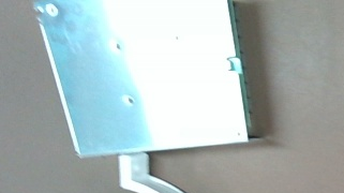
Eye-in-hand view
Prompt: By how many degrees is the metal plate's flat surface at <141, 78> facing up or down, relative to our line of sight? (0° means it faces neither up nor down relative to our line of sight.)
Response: 2 deg up

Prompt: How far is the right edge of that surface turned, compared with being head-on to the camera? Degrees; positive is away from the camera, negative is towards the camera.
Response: -32

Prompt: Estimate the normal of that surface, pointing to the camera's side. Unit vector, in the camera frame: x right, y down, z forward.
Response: (-0.48, 0.00, -0.88)

